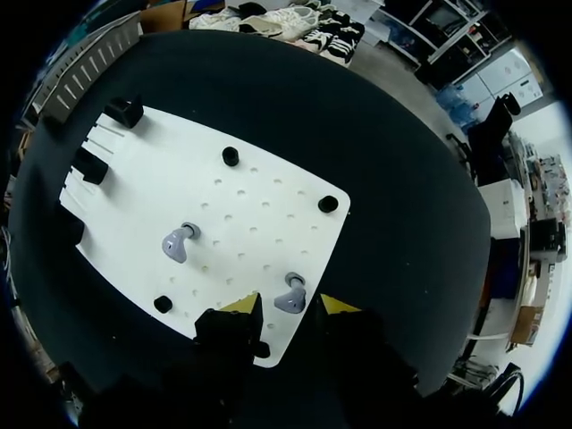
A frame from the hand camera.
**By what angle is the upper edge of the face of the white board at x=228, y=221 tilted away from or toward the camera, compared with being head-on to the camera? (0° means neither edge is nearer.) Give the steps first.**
Normal (right, down, forward): (0.18, -0.16, -0.97)
Result: Away from the camera by 7 deg.

